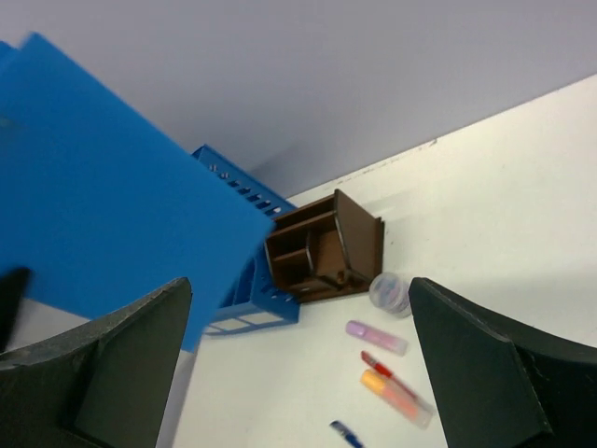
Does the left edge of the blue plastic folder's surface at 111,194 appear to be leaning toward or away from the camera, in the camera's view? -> toward the camera
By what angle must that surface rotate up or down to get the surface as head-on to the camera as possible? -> turn it up by 5 degrees
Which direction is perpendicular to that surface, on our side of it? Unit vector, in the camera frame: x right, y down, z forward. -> [0.62, 0.15, -0.77]
